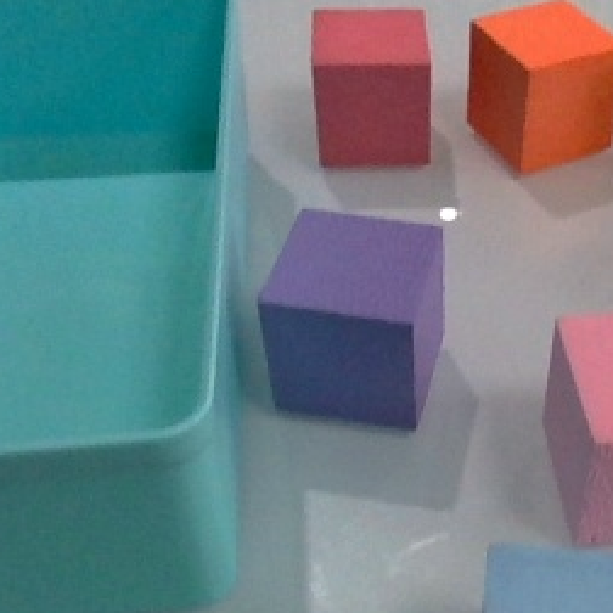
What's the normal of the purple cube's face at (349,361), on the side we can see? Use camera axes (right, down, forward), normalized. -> (-0.26, 0.67, -0.69)
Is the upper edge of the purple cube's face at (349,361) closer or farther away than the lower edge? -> Closer
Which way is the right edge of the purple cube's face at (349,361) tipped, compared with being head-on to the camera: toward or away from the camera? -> Toward
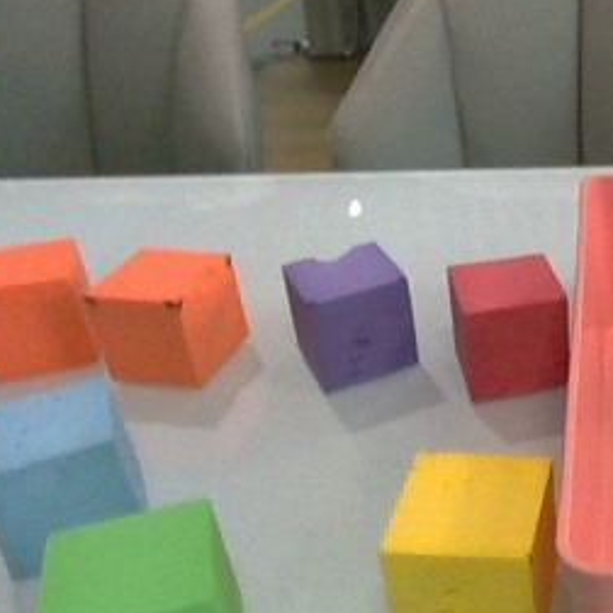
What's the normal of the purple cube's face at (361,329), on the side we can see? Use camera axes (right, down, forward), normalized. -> (0.25, 0.45, -0.86)
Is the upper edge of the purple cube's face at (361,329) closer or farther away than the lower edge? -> Closer
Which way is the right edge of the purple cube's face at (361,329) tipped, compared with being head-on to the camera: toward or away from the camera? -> Away
